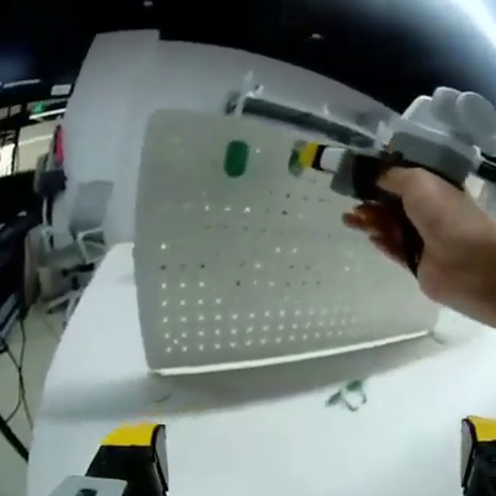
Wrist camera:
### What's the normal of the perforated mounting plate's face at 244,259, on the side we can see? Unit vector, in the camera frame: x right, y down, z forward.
(0.27, 0.28, -0.92)

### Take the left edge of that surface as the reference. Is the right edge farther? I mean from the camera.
yes

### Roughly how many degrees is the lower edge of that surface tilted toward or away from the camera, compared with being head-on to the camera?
away from the camera by 19 degrees

